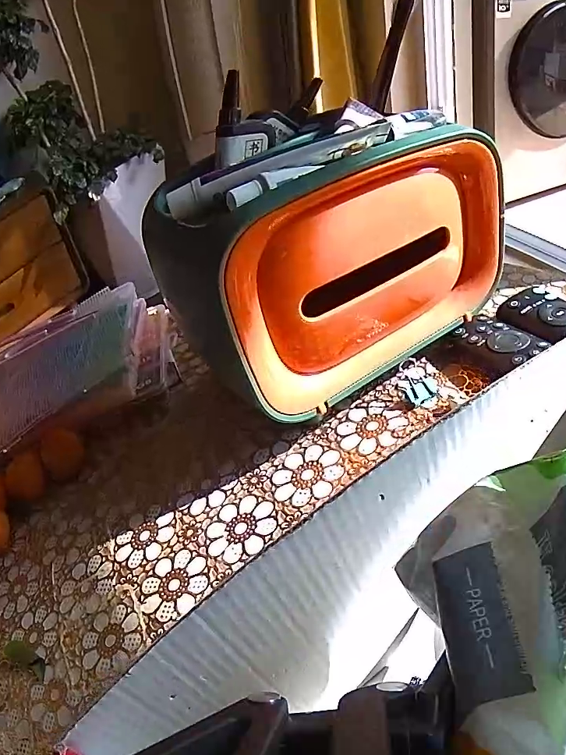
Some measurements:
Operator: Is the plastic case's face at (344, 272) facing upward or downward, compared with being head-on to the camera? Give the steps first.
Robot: Normal (right, down, forward): [0.51, 0.38, -0.78]
Result: Down.
